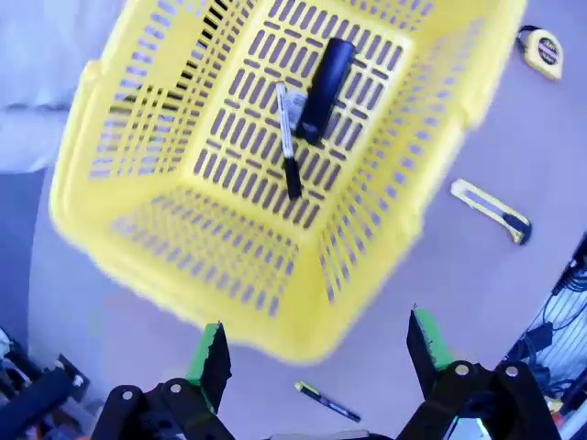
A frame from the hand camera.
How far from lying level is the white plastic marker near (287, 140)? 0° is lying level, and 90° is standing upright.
6 deg
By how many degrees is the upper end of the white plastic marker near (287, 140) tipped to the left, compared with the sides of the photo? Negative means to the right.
8
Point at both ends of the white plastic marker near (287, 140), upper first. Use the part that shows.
(279, 82) and (295, 199)
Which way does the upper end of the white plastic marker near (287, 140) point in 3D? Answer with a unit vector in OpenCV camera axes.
(-0.14, -0.98, -0.14)
